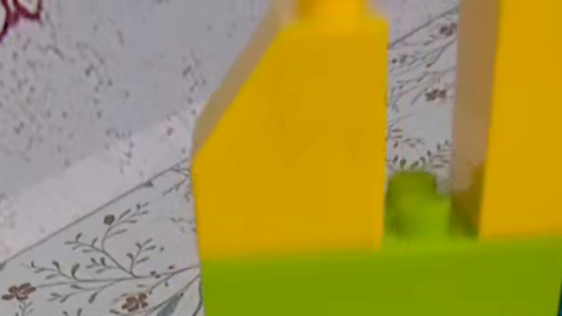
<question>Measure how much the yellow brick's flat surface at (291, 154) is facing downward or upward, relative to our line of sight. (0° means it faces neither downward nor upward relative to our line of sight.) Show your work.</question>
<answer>Normal (right, down, forward): (0.02, 0.09, -1.00)
Result: downward by 5 degrees</answer>
